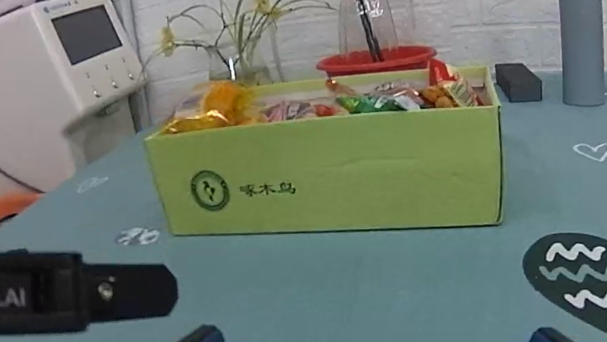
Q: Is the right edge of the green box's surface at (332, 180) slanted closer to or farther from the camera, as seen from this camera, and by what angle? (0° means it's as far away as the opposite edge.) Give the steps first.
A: Normal (right, down, forward): [-0.29, 0.37, -0.88]
Result: closer by 15 degrees
